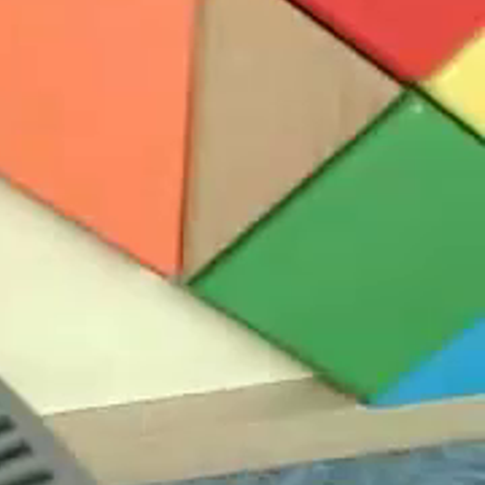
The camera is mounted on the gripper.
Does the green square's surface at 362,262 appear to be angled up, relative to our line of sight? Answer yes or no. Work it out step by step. Normal (right, down, forward): (0.35, 0.57, -0.74)
Result: no
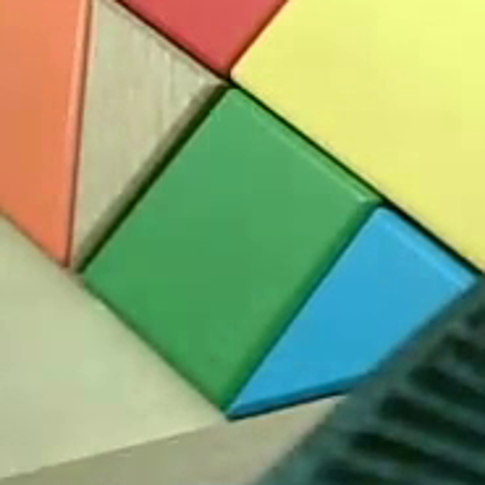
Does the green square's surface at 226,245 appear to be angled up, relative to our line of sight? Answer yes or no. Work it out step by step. Normal (right, down, forward): (-0.60, -0.20, -0.77)
Result: yes
